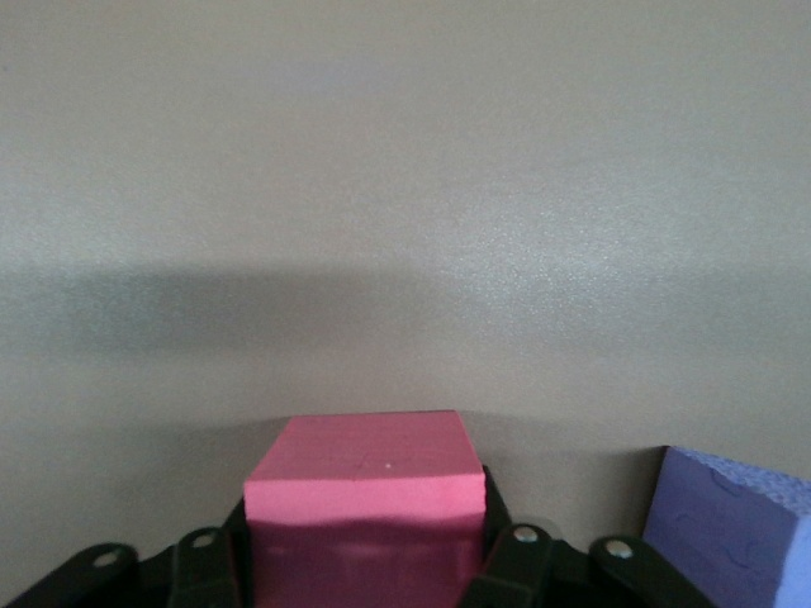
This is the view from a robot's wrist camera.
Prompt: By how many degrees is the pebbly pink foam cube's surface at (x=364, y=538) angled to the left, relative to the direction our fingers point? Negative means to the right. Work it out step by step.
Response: Normal (right, down, forward): (0.00, 0.04, -1.00)
Fingers: (0.00, -0.11, 0.99)
Result: 0

